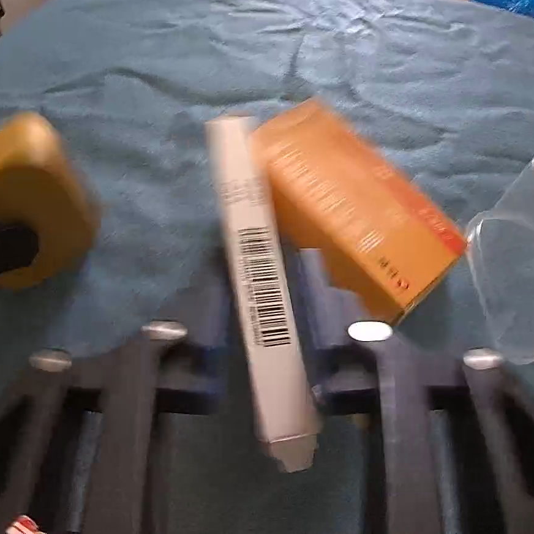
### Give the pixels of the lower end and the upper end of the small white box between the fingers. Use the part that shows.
(x=301, y=469) and (x=227, y=116)

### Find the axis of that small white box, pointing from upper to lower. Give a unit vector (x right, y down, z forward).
(0.19, 0.88, -0.44)

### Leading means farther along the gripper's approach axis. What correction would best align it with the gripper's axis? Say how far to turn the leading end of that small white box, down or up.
Turn it 32° down.

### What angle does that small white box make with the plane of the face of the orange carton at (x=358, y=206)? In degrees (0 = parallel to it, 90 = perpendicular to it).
0°.

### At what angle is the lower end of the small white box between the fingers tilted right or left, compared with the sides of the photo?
12° right.

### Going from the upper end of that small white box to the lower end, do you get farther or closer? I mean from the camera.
Closer.

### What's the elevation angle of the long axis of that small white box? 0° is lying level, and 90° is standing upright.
0°.

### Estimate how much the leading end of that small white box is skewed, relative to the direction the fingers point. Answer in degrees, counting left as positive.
12

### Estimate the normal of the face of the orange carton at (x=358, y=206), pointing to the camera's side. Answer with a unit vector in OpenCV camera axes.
(-0.03, -0.44, -0.90)

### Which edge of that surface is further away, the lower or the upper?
Upper.

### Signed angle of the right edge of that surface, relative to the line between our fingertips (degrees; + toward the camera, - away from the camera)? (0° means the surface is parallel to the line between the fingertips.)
3

